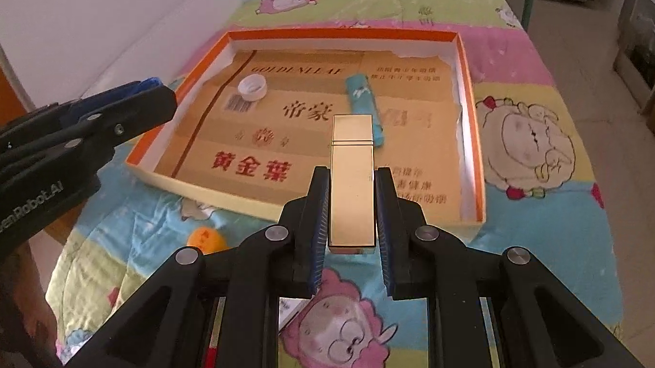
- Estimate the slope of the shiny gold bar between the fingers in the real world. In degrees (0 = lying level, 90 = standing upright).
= 7°.
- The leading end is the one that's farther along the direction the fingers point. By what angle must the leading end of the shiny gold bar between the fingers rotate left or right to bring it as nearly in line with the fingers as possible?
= 0°.
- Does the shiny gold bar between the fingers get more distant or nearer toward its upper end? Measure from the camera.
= More distant.
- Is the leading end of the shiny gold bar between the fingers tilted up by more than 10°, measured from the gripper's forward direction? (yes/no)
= Yes.
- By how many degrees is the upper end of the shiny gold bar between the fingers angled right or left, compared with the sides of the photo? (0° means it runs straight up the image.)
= 0°.
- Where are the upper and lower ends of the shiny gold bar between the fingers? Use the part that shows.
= (x=351, y=114) and (x=351, y=253)
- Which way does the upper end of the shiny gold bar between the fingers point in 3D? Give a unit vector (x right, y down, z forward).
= (0.05, -0.91, 0.42)
